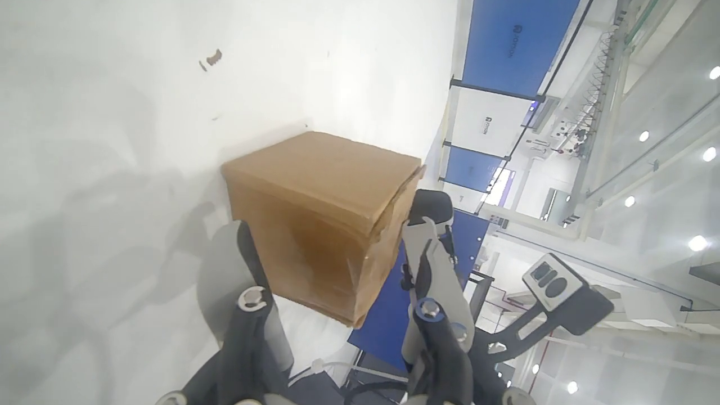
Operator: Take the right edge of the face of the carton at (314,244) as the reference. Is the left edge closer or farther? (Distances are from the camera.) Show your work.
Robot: Normal (right, down, forward): x=-0.40, y=0.41, z=-0.82
Result: Farther
